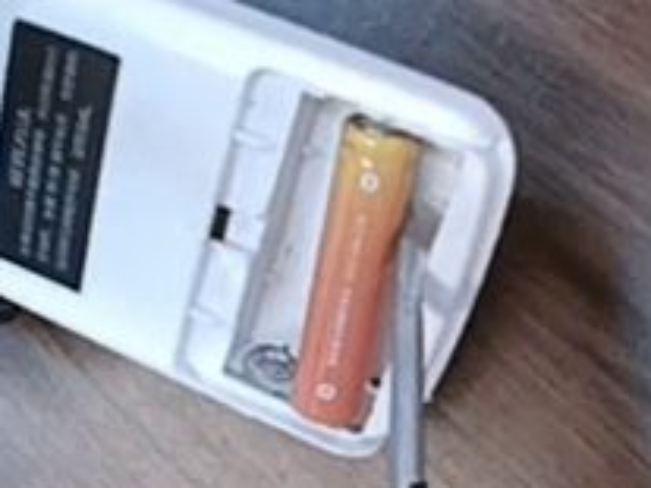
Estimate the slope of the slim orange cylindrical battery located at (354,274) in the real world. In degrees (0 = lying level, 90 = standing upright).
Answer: 24°.
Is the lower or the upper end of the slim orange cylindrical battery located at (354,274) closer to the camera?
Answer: The upper end.
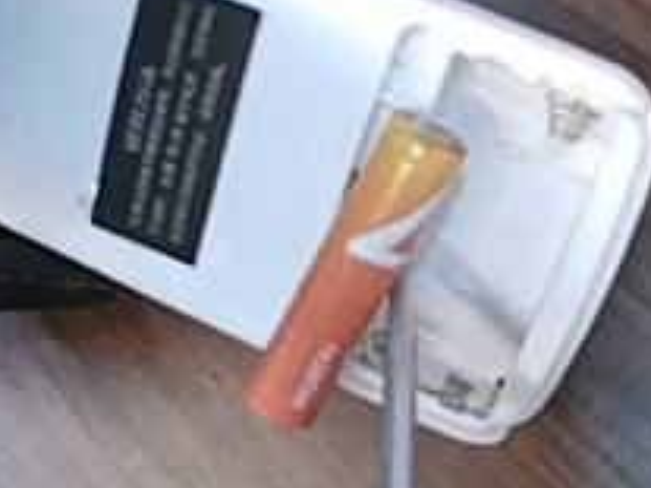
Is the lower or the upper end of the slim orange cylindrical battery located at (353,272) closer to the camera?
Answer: The upper end.
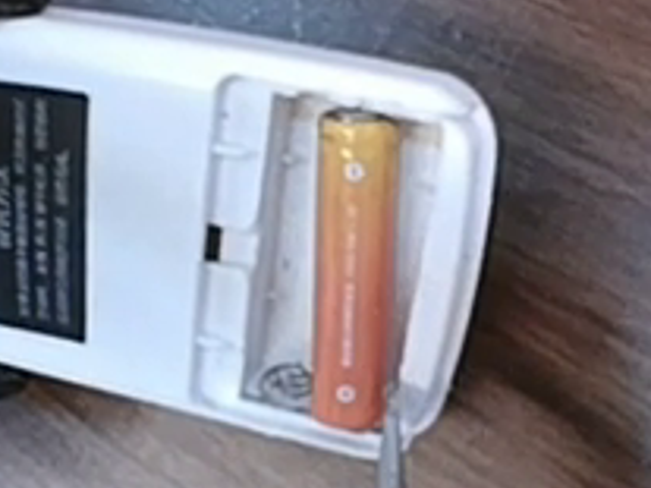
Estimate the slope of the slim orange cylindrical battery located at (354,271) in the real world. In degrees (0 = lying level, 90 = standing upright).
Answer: 23°.
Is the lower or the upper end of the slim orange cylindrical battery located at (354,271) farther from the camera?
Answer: The lower end.
